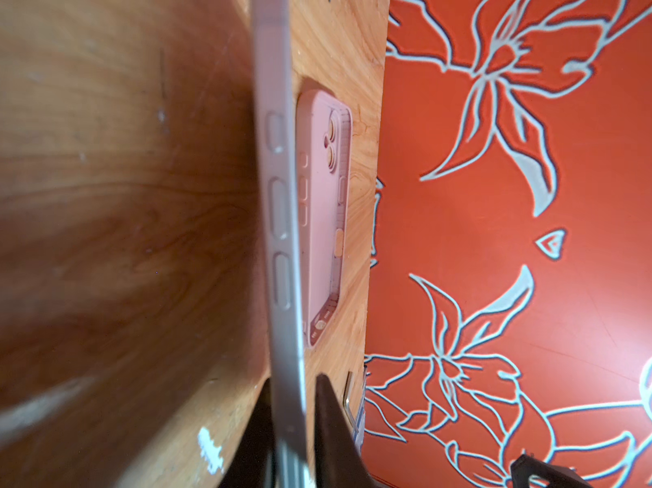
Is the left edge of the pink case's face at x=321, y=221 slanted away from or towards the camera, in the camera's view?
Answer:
towards the camera
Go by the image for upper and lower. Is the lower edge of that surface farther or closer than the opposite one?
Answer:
farther
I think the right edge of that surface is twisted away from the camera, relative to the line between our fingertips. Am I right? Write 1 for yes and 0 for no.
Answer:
1
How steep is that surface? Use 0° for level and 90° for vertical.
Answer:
2 deg
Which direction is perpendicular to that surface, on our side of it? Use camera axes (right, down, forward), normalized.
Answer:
x=0.94, y=0.14, z=-0.32
